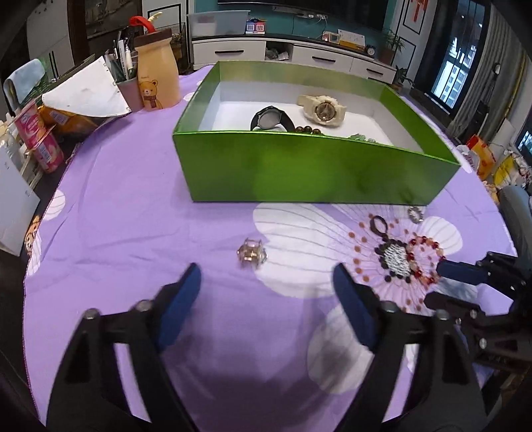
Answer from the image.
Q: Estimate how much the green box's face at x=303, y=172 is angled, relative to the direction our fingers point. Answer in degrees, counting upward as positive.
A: -41
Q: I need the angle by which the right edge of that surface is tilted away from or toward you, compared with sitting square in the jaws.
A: 2° away.
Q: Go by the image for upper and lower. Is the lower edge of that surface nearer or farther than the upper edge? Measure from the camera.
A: Farther.
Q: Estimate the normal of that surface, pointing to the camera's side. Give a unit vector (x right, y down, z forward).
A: x=0.04, y=0.84, z=-0.54
